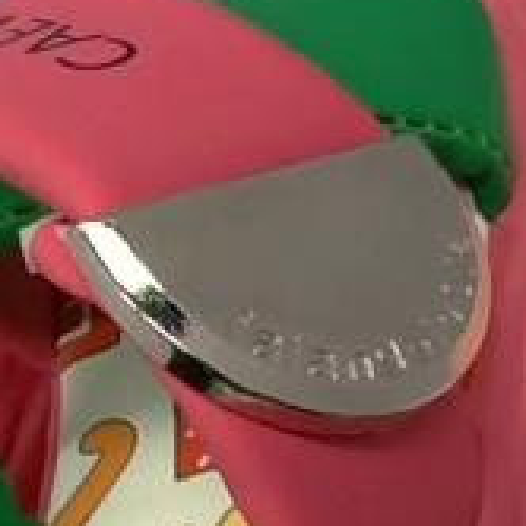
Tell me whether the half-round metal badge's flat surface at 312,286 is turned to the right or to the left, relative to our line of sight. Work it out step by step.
Normal (right, down, forward): [0.33, -0.61, -0.72]
Result: to the right
